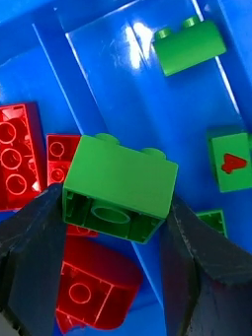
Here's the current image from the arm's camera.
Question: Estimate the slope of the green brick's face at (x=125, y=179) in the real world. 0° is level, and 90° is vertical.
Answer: 41 degrees

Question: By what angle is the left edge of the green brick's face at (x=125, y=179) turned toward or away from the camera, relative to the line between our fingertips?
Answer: 5 degrees toward the camera

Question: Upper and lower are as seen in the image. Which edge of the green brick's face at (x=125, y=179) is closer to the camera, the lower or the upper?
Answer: the lower edge

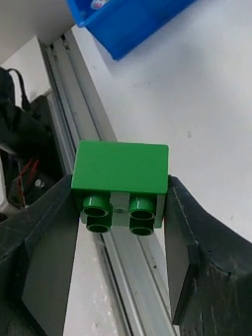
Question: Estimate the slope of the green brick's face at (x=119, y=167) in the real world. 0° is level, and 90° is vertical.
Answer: 33 degrees

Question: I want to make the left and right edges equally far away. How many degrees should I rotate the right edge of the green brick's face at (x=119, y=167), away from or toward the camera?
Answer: turn it 3 degrees away from the camera

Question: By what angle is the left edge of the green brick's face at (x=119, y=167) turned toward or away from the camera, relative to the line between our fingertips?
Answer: 1 degree away from the camera

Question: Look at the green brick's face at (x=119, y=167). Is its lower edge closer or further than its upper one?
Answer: closer

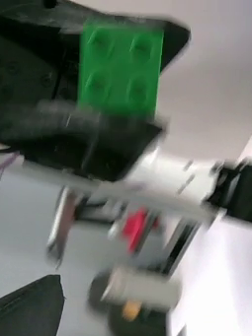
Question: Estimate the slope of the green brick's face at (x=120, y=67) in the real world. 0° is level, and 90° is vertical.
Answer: 83 degrees

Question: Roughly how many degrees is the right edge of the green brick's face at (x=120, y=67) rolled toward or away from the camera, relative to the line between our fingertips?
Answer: 10 degrees away from the camera

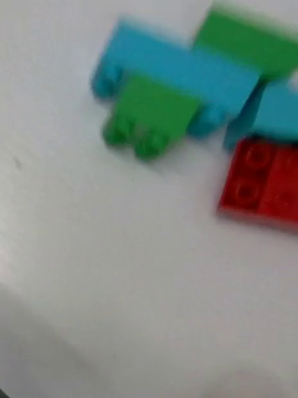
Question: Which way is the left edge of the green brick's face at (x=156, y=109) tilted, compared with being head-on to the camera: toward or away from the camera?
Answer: toward the camera

